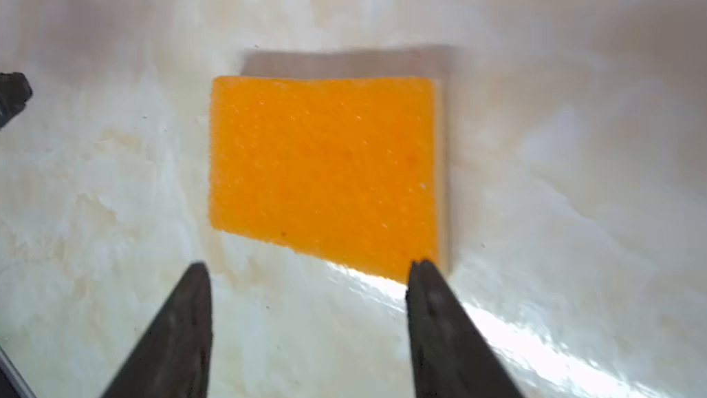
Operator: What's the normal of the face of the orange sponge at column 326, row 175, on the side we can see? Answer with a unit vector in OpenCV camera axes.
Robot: (-0.51, 0.20, -0.83)
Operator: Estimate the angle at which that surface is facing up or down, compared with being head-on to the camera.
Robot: Down by 12 degrees.
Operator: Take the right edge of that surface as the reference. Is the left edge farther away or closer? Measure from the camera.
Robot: Farther away.
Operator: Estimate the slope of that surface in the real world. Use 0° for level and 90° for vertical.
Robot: 1 degree.
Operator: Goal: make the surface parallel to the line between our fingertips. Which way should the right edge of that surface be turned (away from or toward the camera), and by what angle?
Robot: Turn it away from the camera by 37 degrees.
